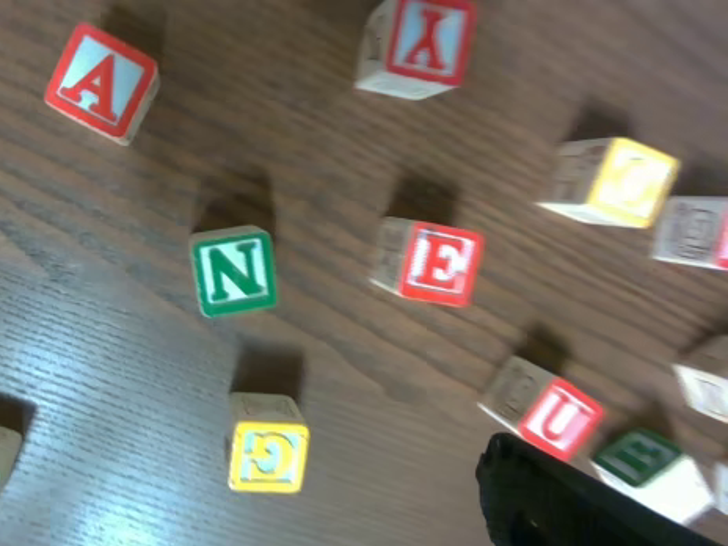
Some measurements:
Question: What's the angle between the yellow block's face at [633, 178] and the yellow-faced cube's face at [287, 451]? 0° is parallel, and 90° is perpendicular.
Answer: 7 deg

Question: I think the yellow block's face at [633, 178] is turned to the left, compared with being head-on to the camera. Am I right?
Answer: No

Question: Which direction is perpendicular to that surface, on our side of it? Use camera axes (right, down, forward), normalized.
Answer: (0.33, 0.06, -0.94)

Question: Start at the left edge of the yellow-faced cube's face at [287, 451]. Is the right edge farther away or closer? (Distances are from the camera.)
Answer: Farther away

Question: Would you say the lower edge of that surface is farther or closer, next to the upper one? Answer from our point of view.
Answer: Farther

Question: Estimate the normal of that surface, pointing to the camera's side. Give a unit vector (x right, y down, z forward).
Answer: (0.36, 0.17, -0.92)

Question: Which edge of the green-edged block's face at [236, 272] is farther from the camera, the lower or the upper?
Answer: Lower

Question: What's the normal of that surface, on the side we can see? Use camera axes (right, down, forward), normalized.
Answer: (0.33, 0.17, -0.93)

